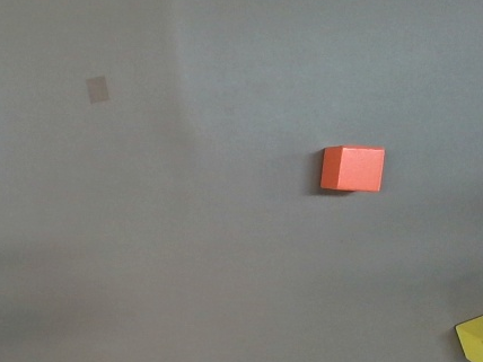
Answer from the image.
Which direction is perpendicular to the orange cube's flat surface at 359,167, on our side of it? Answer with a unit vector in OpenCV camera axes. [0.20, -0.02, -0.98]
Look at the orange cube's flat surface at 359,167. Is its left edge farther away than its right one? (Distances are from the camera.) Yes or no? No.
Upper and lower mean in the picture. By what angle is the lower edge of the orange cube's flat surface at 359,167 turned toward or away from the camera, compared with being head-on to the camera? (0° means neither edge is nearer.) Toward by 2 degrees.
